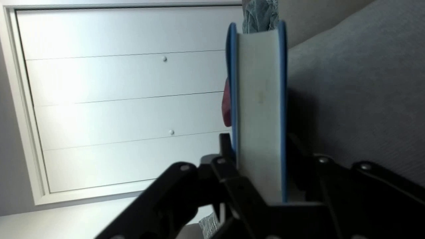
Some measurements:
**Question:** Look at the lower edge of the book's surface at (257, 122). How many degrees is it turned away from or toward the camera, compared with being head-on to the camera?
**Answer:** Away by 6 degrees

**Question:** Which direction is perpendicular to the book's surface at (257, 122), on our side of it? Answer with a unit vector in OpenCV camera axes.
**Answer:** (-0.11, 0.09, -0.99)

